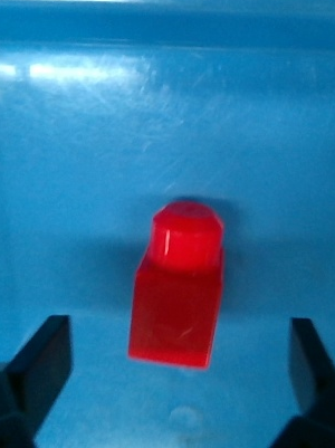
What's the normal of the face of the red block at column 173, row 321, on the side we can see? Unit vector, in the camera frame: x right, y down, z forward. x=-0.13, y=0.35, z=-0.93
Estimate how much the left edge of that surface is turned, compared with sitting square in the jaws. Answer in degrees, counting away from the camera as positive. 3
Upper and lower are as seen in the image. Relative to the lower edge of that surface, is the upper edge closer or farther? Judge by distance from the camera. closer
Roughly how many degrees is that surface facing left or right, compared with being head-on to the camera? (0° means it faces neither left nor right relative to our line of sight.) left by 8 deg
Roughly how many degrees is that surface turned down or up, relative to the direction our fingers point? down by 10 deg
